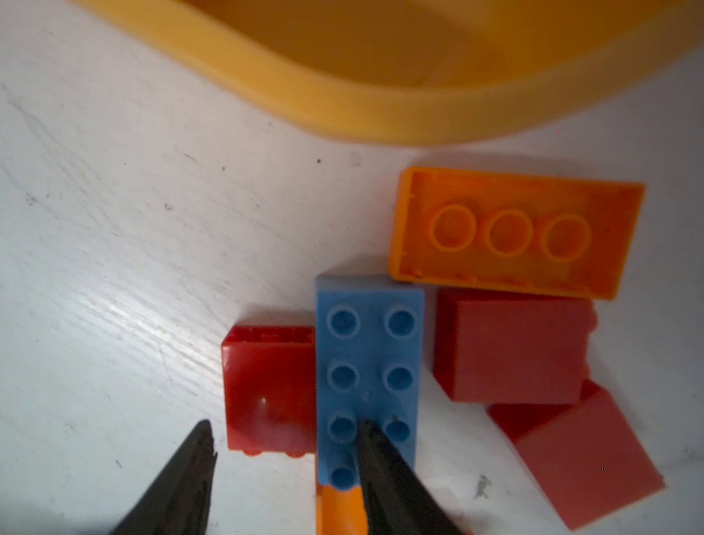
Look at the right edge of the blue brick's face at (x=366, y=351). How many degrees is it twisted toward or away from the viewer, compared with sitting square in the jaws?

toward by 5 degrees

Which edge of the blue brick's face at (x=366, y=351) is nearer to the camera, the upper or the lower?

upper

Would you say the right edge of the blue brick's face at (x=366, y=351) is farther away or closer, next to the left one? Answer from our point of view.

farther away

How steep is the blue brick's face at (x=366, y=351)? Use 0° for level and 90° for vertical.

4 degrees

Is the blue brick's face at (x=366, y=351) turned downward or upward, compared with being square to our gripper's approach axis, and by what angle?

up by 20 degrees

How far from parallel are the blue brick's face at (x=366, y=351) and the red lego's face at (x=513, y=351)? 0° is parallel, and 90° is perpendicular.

4 degrees

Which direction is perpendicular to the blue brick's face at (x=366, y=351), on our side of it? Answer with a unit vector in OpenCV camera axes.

(0.16, 0.12, -0.98)

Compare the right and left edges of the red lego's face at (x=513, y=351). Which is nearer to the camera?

left

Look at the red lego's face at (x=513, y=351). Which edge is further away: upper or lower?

lower

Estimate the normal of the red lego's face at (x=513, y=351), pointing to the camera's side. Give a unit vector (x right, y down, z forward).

(0.16, 0.19, -0.97)

